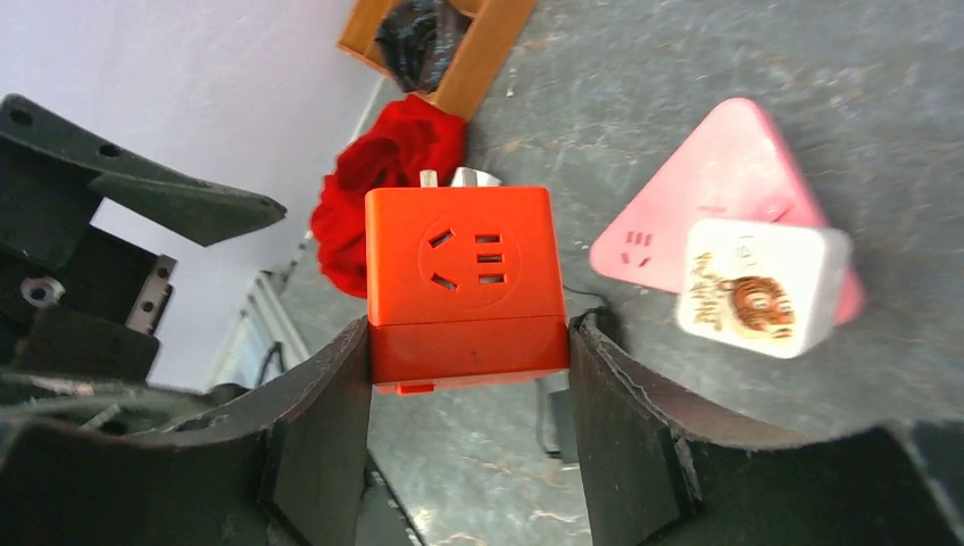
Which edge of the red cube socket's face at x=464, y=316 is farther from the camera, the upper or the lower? upper
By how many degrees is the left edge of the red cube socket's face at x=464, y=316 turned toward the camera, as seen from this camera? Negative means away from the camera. 7
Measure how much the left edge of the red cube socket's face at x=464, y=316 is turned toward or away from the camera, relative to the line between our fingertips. 9 degrees toward
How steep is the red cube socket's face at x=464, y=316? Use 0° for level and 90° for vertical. 50 degrees
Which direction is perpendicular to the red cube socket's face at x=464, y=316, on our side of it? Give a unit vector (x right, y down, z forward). [0.15, -0.27, -0.95]
